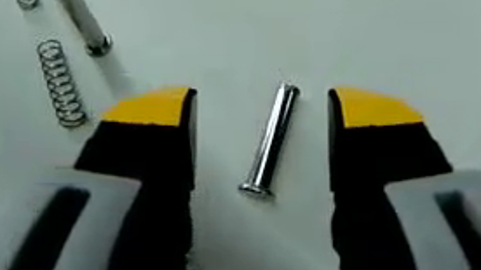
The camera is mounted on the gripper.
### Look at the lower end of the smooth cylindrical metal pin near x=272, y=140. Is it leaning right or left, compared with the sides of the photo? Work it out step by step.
Ends: lower x=254, y=195; upper x=289, y=84
Result: left

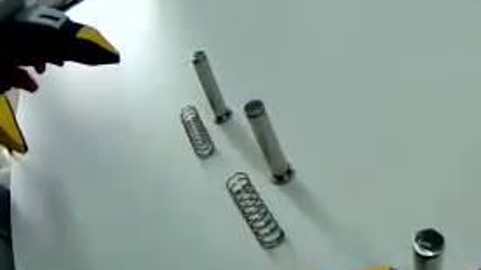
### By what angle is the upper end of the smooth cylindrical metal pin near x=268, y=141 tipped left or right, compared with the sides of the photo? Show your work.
Ends: upper x=251, y=101; lower x=286, y=181
Result: left by 24 deg

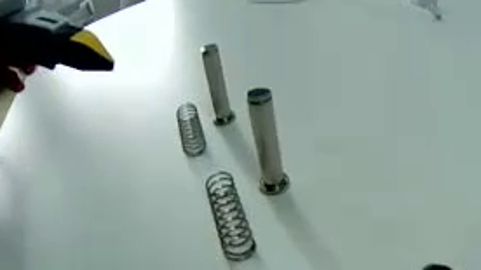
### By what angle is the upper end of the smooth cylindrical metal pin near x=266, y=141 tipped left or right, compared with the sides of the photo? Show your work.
Ends: upper x=258, y=88; lower x=276, y=194
Result: left by 10 deg

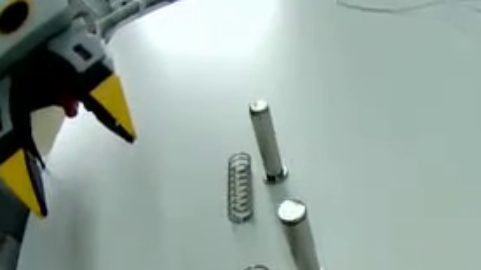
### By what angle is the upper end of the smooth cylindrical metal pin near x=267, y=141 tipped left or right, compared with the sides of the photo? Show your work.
Ends: upper x=256, y=100; lower x=278, y=181
Result: left by 15 deg

